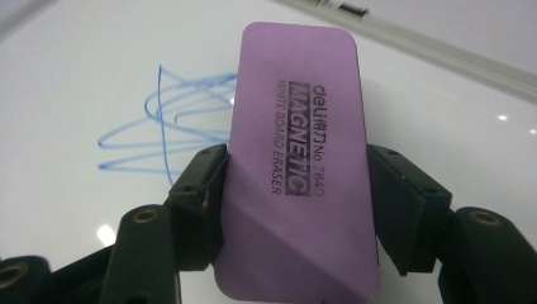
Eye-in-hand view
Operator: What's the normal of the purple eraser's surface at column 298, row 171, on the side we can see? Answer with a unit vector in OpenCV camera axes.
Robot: x=0.00, y=-0.34, z=-0.94
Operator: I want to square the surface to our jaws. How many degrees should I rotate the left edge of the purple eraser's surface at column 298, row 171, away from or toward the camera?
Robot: Turn it toward the camera by 1 deg
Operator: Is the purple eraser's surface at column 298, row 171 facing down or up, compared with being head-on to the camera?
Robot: Up
